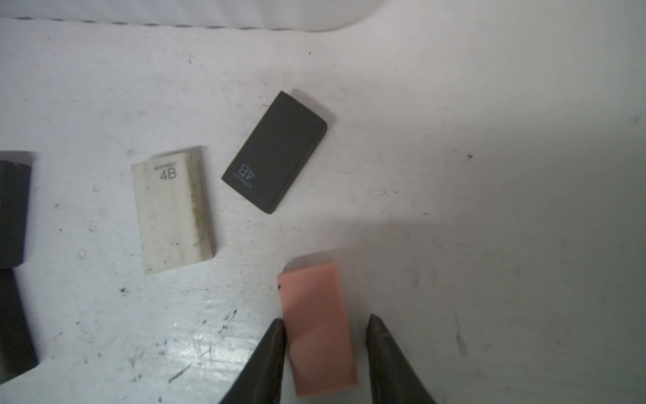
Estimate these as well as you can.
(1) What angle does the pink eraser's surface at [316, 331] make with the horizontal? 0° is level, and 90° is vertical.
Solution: 1 degree.
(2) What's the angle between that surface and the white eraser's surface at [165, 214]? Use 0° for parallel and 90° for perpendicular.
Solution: 2 degrees.
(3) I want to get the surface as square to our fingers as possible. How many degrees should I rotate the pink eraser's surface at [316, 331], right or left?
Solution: Turn it 2 degrees right.
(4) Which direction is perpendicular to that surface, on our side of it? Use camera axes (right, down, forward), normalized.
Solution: x=-0.03, y=-0.08, z=-1.00
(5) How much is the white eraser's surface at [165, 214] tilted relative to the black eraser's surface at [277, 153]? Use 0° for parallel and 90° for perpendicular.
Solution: 3 degrees.
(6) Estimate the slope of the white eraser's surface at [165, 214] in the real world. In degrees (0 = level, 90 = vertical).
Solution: 1 degree.
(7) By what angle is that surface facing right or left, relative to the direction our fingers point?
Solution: 0 degrees.
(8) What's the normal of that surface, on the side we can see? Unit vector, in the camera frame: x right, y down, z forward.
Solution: x=-0.01, y=-0.07, z=-1.00
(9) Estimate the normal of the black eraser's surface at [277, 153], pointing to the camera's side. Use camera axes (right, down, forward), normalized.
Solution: x=0.05, y=-0.04, z=-1.00
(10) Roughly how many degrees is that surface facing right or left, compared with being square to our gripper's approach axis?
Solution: 3 degrees right.
